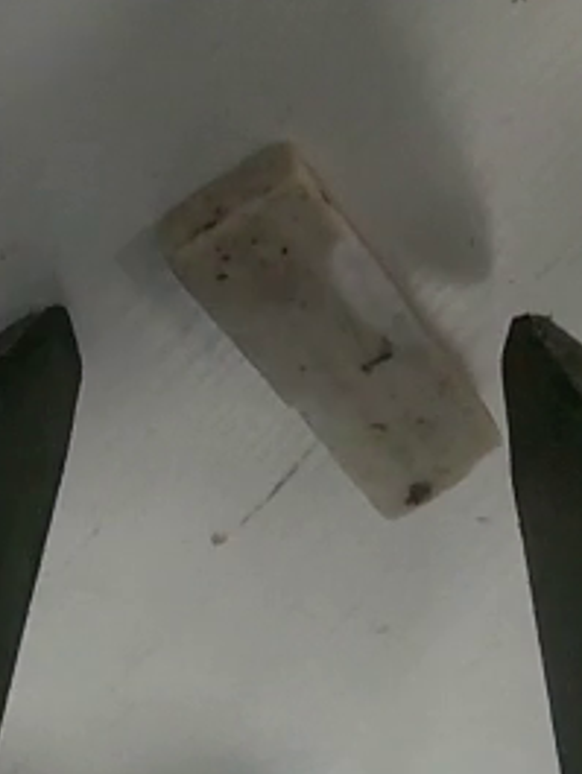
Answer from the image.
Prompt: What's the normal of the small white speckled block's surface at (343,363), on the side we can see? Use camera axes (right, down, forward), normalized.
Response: x=0.20, y=0.51, z=-0.84

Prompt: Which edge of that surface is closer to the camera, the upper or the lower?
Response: The upper edge

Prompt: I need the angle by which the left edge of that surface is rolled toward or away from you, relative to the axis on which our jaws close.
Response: 13 degrees toward me

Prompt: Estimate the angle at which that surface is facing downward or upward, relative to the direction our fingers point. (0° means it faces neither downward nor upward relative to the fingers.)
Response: 28 degrees upward

